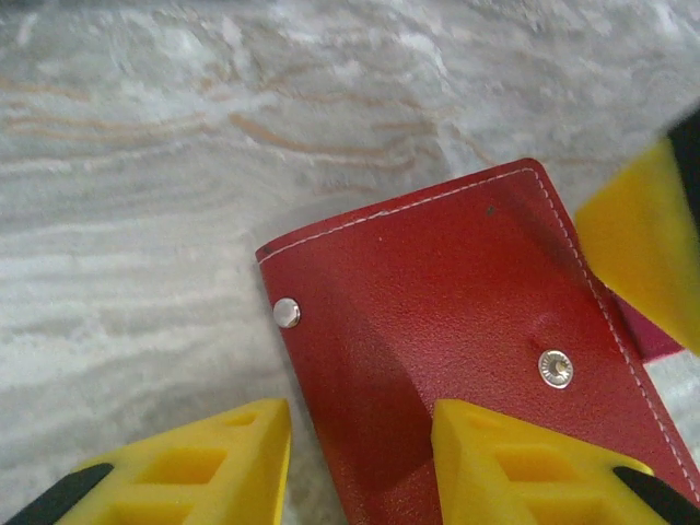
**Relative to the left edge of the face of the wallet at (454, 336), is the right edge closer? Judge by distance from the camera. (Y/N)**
N

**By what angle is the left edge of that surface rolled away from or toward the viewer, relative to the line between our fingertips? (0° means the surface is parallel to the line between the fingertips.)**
10 degrees toward

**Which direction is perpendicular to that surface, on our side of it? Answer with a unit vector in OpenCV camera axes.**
(0.15, -0.23, -0.96)

